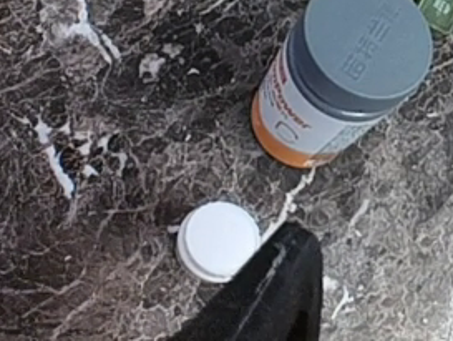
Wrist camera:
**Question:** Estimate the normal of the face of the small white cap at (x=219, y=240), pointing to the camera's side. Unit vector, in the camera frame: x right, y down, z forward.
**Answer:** x=0.13, y=-0.20, z=-0.97

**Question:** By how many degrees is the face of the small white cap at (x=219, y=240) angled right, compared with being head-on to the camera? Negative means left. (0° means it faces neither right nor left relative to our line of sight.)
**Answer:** 6

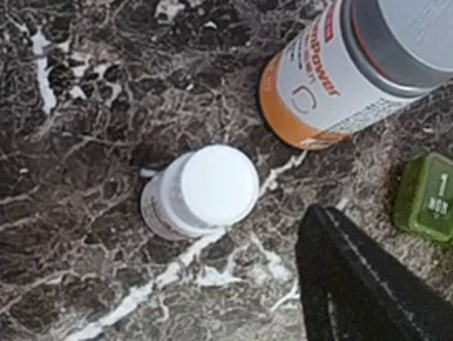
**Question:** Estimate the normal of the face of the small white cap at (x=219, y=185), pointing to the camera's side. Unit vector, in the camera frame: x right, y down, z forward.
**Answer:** x=0.34, y=-0.17, z=-0.93

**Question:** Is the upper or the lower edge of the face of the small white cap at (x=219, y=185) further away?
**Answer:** Upper

